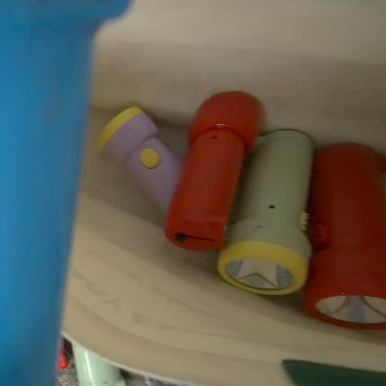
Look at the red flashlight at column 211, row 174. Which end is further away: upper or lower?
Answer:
the upper end
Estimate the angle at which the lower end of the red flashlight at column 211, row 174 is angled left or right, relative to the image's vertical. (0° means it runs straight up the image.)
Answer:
left by 16 deg
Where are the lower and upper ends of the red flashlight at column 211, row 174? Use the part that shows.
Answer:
column 190, row 249 and column 234, row 92
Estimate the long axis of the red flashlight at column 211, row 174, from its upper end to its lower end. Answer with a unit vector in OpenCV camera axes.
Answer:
(-0.19, 0.78, -0.59)
